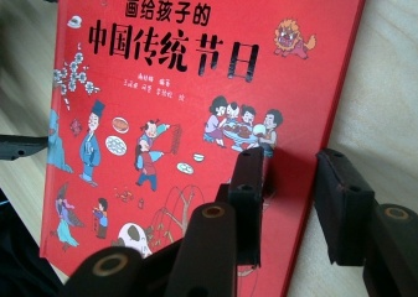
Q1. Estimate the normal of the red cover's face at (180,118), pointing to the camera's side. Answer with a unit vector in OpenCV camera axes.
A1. [-0.54, 0.09, -0.83]

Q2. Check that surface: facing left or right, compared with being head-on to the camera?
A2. Left.

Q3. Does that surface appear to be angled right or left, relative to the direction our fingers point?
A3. Left.

